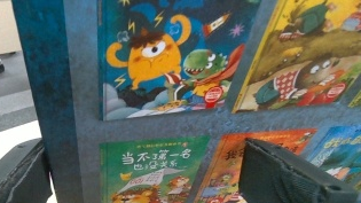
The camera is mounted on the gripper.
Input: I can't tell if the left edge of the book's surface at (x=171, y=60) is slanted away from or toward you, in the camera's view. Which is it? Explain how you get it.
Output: Normal (right, down, forward): (0.36, 0.47, -0.81)
Result: toward me
